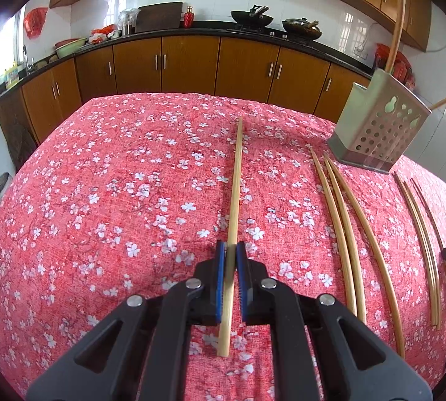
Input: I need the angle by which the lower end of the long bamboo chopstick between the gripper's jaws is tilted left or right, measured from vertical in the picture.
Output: Left by 4°
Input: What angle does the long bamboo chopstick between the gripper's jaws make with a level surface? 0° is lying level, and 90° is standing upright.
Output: 1°
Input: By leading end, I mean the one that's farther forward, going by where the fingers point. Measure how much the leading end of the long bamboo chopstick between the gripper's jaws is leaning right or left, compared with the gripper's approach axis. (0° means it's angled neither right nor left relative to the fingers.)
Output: Right by 5°
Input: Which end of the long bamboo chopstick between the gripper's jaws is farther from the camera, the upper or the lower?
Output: Upper
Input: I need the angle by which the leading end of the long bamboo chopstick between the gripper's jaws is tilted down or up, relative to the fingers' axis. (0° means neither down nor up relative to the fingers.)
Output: Up by 35°
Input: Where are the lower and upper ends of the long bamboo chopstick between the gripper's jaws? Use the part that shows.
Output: (x=222, y=356) and (x=240, y=117)
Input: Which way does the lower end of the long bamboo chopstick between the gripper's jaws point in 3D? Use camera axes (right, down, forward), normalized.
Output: [-0.10, 0.77, -0.63]
